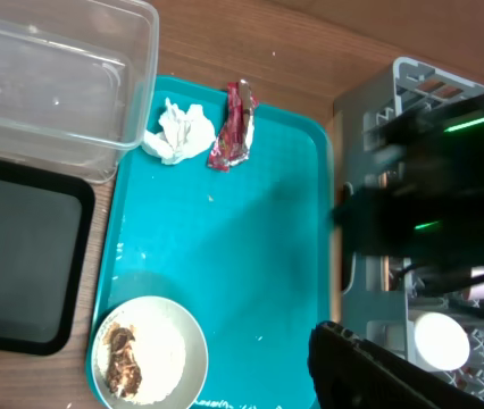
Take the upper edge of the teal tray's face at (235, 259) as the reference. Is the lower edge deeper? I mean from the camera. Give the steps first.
Normal (right, down, forward): x=0.49, y=-0.27, z=-0.83
Result: no
